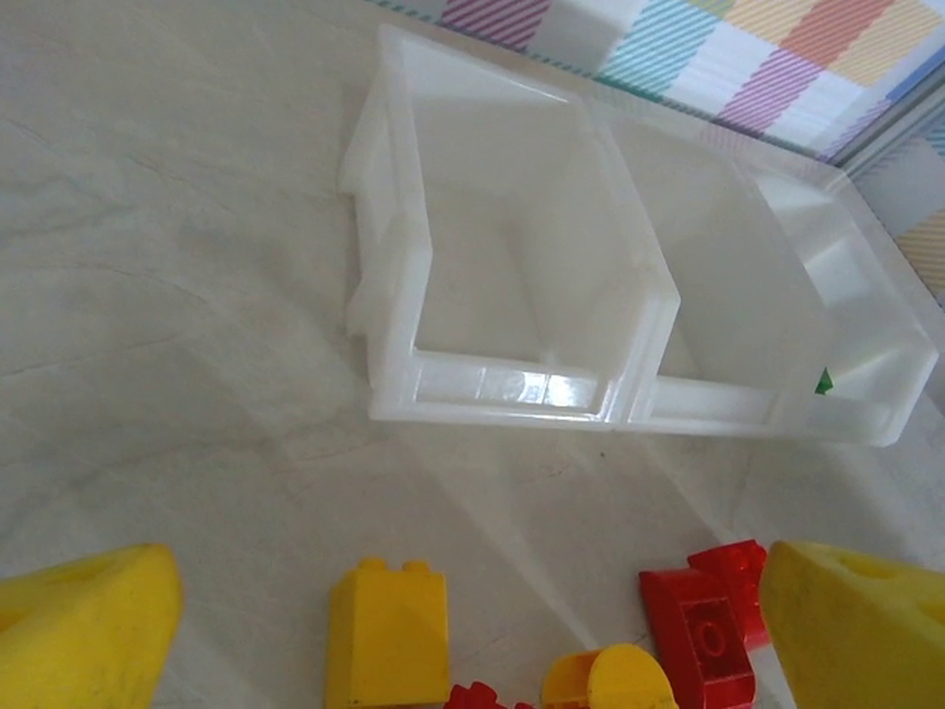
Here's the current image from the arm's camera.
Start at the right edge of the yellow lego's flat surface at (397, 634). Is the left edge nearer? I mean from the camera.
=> yes
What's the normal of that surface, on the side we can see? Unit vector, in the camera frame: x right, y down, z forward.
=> [0.44, -0.51, -0.74]
